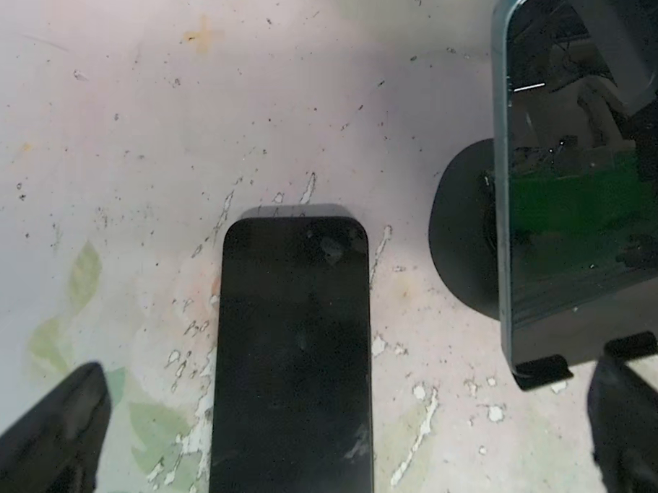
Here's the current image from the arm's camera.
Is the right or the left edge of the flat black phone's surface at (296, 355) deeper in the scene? left
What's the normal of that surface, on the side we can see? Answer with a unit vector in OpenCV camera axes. [-0.10, -0.03, -0.99]
